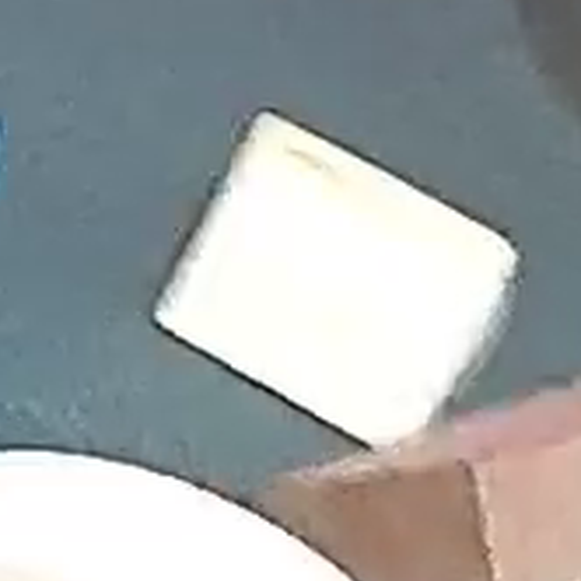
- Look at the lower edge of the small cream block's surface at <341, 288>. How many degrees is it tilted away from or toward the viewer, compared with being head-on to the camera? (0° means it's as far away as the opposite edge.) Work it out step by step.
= Normal (right, down, forward): x=-0.01, y=-0.28, z=-0.96
Result: 17° toward the viewer.
